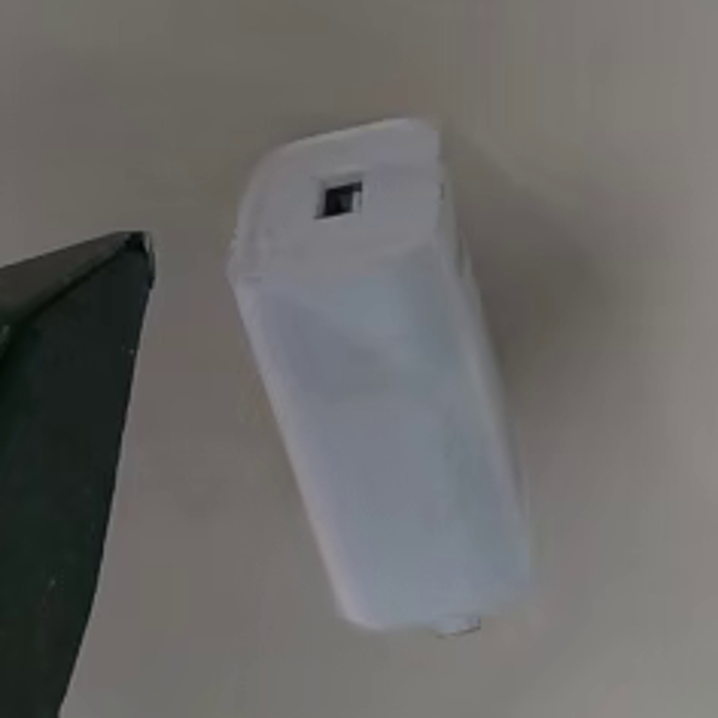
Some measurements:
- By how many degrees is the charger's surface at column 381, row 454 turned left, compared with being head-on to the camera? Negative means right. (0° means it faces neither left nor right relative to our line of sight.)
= 0
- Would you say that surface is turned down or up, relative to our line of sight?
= down
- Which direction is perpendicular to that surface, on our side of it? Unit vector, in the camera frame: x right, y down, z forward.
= (-0.02, 0.53, -0.85)
